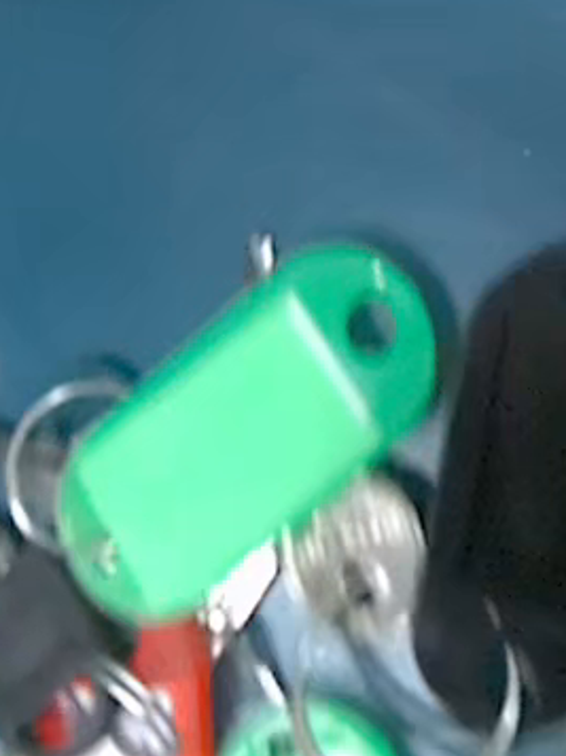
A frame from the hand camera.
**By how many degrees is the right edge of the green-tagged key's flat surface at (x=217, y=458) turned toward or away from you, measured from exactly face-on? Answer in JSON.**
{"direction": "toward", "degrees": 18}

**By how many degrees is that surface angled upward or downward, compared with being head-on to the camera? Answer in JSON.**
{"direction": "down", "degrees": 9}

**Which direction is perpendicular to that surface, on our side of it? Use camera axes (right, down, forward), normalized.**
[-0.27, 0.10, -0.96]

